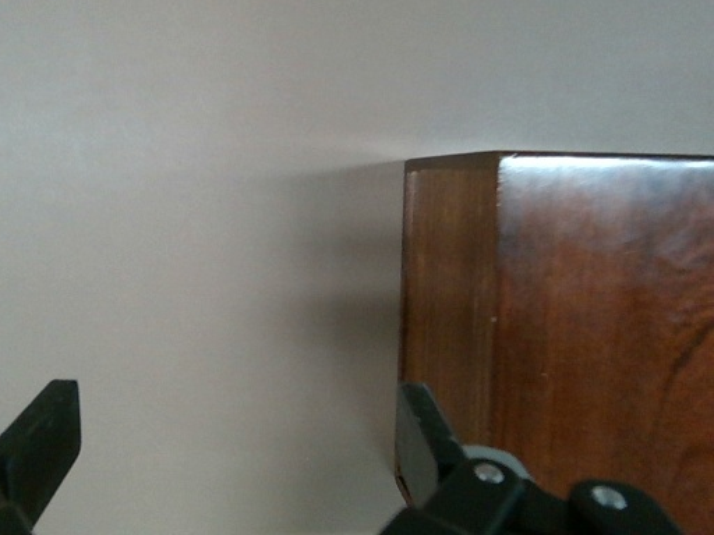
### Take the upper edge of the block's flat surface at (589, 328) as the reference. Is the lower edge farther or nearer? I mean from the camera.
farther

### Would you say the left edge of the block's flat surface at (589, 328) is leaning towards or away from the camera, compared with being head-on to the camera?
towards

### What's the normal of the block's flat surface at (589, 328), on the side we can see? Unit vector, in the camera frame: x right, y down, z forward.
[0.21, 0.16, -0.97]

